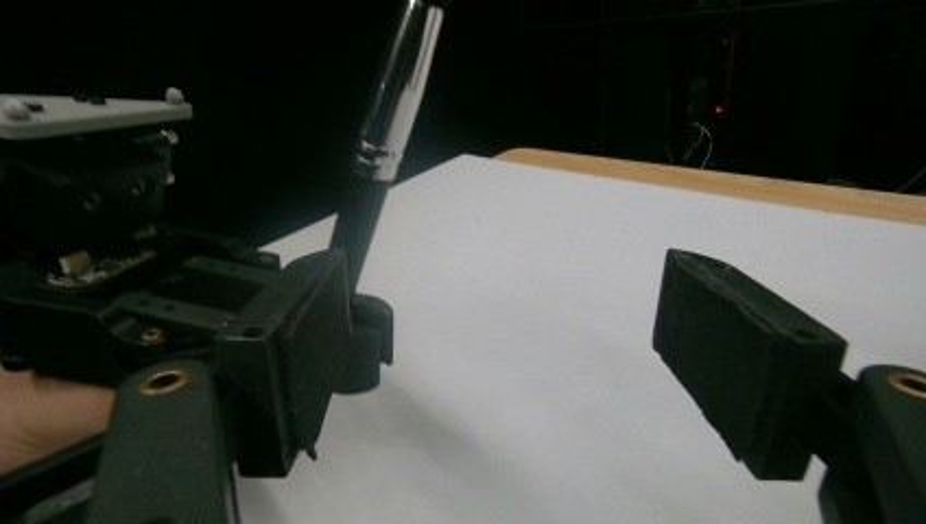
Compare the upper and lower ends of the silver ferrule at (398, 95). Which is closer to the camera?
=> Upper
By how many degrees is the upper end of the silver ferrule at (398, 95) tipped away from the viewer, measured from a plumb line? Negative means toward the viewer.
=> -2
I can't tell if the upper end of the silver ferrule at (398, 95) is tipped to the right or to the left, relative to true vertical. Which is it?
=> Right
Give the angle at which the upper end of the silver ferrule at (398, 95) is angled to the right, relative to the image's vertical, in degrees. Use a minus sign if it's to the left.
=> 18
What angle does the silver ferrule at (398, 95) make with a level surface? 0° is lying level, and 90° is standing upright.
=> 58°
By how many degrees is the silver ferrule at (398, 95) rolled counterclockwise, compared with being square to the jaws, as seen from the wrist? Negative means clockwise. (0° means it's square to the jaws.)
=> -22
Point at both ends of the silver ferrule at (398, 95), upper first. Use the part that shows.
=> (429, 2) and (370, 180)
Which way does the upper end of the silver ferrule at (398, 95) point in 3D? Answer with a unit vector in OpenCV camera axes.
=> x=0.38, y=-0.83, z=-0.41
